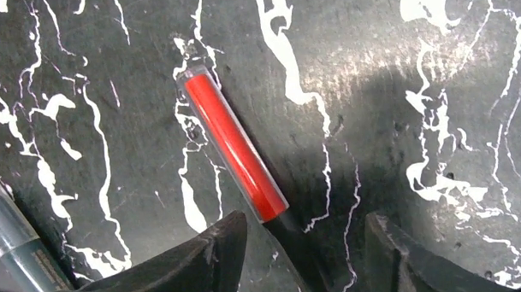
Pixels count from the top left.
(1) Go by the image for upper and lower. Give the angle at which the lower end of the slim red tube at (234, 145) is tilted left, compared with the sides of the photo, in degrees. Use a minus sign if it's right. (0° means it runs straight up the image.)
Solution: -31
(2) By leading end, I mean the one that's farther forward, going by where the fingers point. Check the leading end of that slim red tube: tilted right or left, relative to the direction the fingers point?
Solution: Left
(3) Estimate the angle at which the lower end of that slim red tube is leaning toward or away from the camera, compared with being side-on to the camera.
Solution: 7 degrees toward
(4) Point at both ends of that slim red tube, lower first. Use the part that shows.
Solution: (276, 216) and (189, 68)
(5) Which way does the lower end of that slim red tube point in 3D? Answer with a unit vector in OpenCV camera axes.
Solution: [0.50, 0.86, -0.09]
